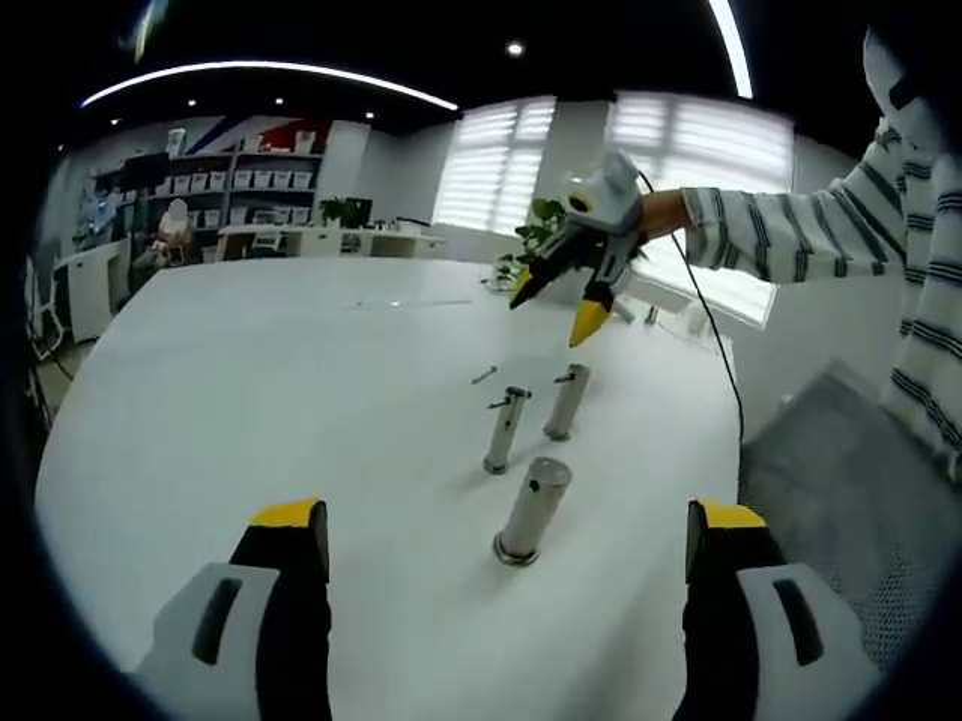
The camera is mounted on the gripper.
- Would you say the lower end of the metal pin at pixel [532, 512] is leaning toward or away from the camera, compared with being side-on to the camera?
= Away.
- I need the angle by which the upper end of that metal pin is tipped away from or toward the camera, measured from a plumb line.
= 0°.
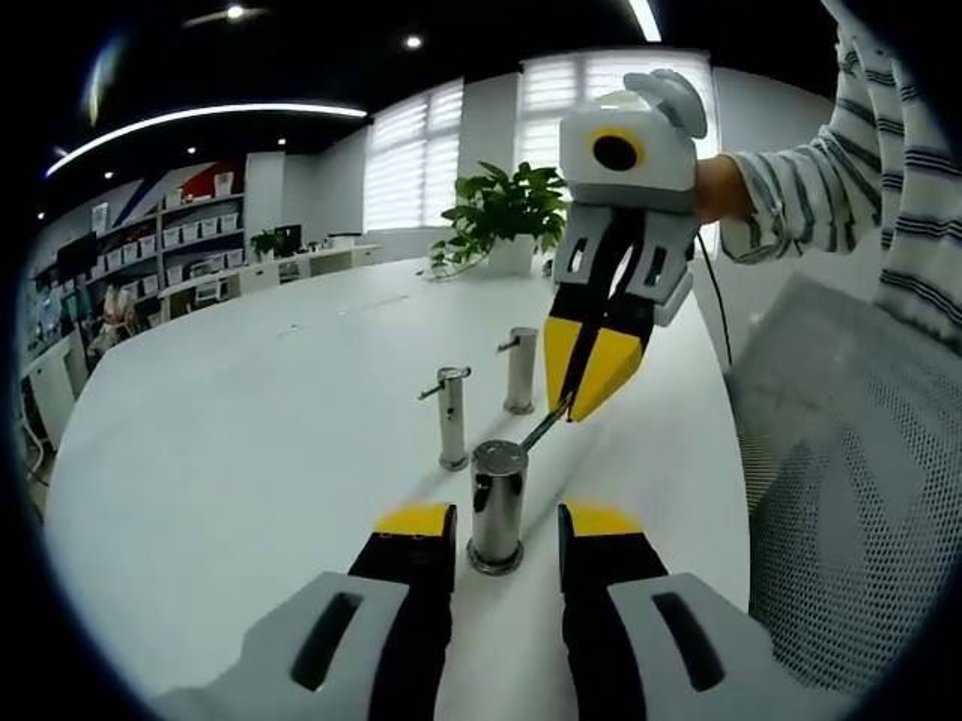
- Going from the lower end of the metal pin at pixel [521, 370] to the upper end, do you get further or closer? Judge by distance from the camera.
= Closer.
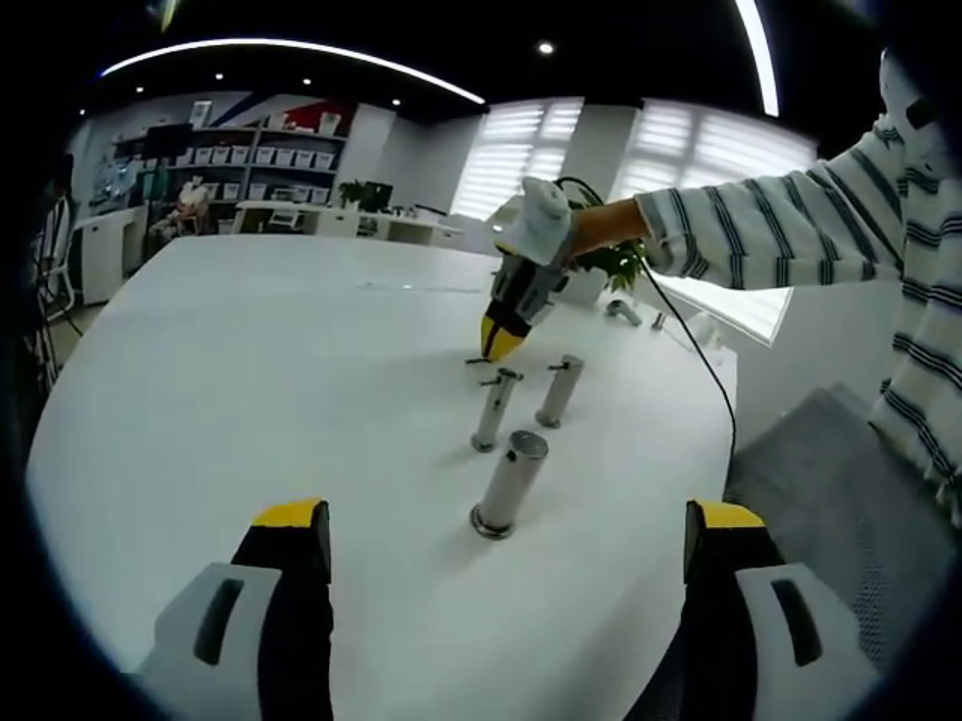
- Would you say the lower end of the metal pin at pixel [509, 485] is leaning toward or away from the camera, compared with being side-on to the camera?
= Away.
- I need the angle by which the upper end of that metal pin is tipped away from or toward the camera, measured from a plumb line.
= 0°.
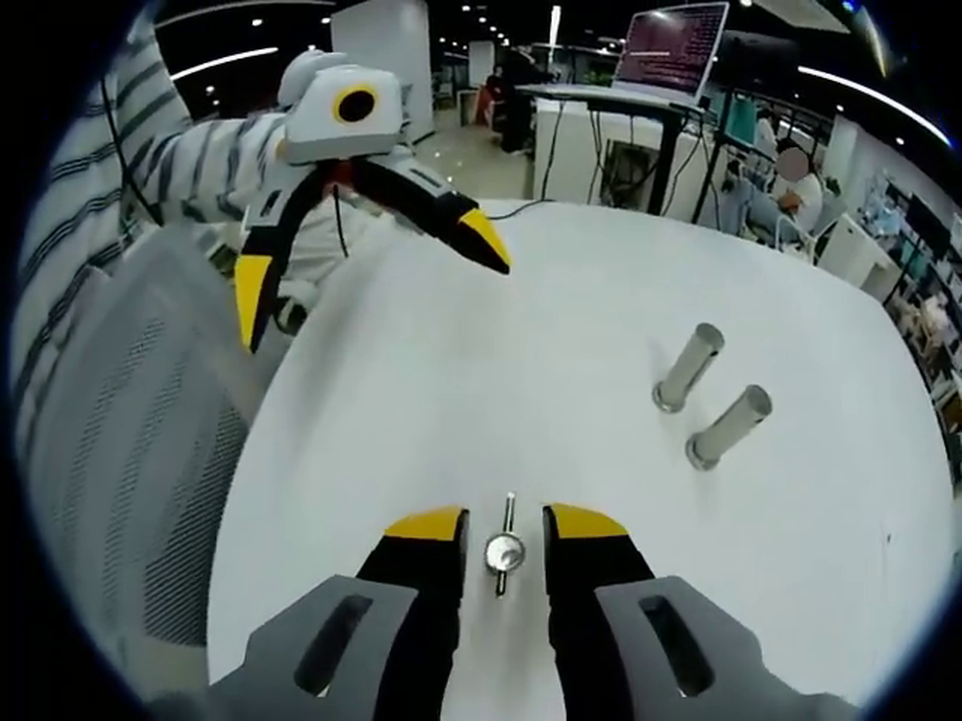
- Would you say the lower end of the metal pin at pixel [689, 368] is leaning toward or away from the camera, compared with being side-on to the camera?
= Away.
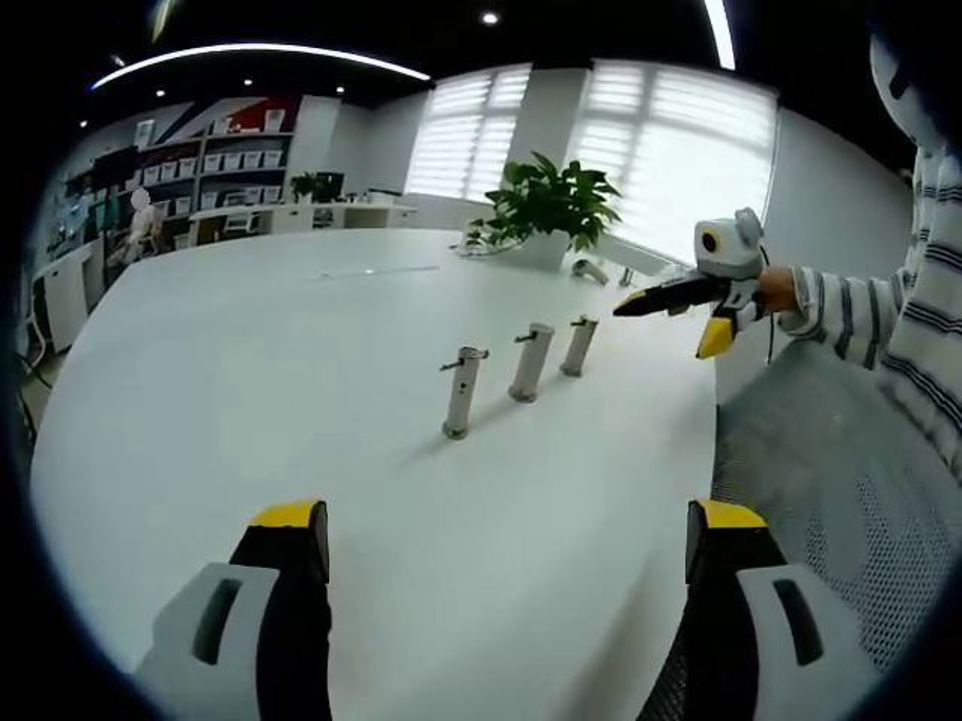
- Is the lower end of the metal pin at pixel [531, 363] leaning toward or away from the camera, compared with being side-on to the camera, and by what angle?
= 27° away.
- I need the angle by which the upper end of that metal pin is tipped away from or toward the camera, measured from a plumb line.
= 1° toward.
